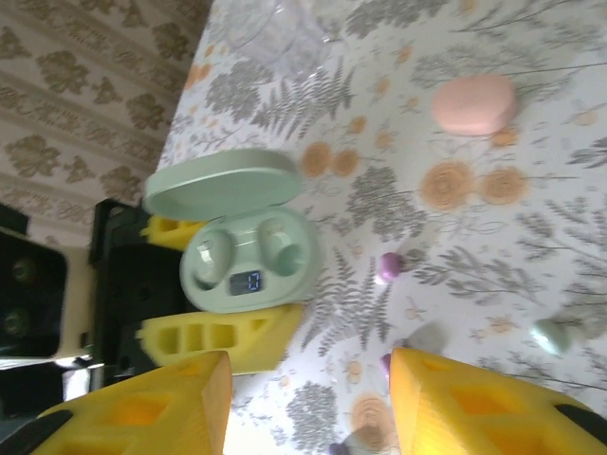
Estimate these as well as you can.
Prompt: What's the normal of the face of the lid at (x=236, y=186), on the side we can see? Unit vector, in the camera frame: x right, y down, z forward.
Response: x=0.10, y=0.93, z=-0.35

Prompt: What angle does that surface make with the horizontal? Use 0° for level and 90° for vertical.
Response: 89 deg

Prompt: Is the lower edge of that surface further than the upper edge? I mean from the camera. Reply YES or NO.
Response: YES

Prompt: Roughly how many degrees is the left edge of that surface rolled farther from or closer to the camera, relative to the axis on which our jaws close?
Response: Closer by 5 deg

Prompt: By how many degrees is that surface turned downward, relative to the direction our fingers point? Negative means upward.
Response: 44

